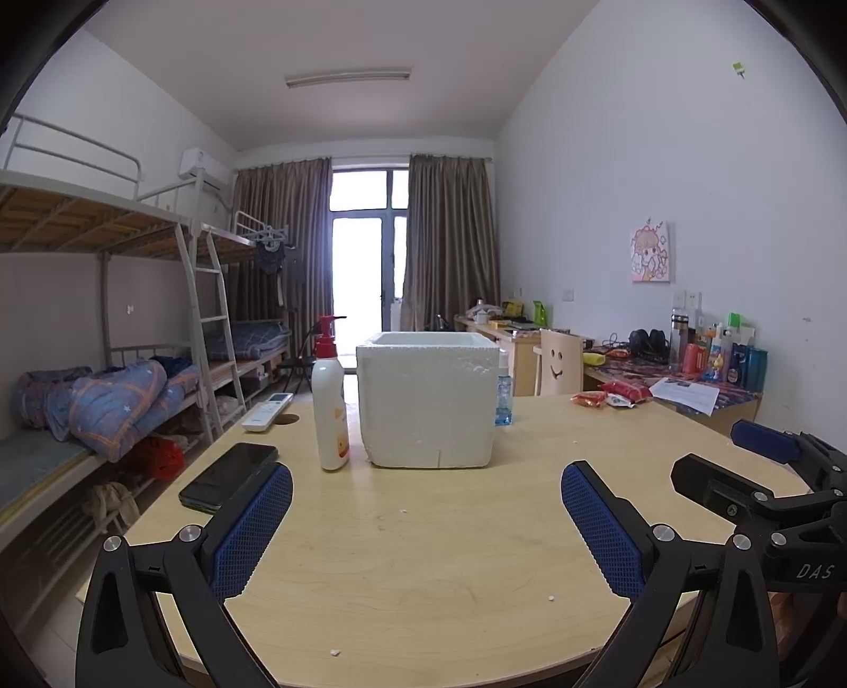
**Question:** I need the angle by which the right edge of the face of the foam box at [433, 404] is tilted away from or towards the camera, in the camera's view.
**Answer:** 1 deg away from the camera.

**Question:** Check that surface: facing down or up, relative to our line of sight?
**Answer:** Down.

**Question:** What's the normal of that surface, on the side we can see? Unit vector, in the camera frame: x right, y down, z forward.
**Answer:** (0.00, 0.14, -0.99)

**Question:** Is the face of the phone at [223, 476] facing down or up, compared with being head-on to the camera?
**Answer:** Up.

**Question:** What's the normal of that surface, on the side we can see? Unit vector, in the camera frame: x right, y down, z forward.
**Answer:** (0.03, -0.99, -0.15)

